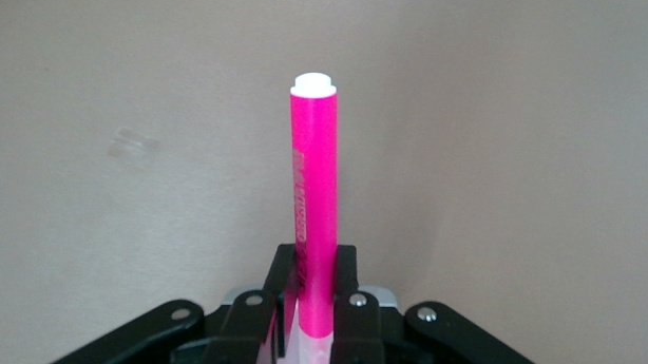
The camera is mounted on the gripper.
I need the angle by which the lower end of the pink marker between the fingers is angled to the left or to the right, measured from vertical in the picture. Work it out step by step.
Ends: lower 317,338; upper 313,73
Result: Right by 1 degree
